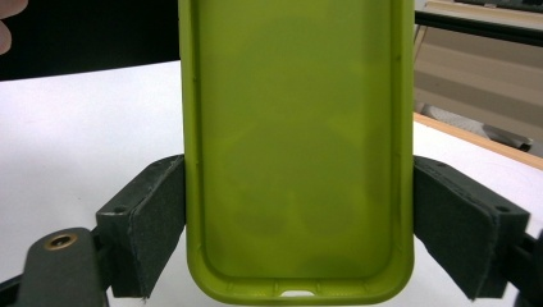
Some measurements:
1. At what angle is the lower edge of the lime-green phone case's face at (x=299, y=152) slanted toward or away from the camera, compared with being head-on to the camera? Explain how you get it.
Normal (right, down, forward): [-0.02, 0.02, -1.00]
Result: 1 deg away
